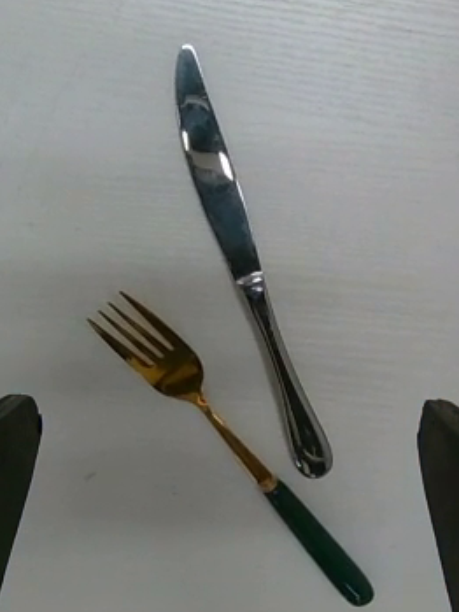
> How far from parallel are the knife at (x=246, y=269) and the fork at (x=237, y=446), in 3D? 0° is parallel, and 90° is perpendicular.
18 degrees
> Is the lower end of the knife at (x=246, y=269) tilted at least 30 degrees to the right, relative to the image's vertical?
No
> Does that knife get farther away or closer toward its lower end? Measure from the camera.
Farther away
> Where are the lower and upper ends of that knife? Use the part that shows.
(x=318, y=477) and (x=170, y=50)
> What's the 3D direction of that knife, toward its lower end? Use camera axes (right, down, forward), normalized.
[0.33, 0.91, 0.27]
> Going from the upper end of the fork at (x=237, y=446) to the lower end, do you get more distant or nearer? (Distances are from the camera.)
More distant
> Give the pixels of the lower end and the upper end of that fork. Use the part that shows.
(x=368, y=602) and (x=113, y=298)
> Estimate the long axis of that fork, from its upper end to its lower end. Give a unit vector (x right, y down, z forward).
[0.61, 0.77, 0.20]
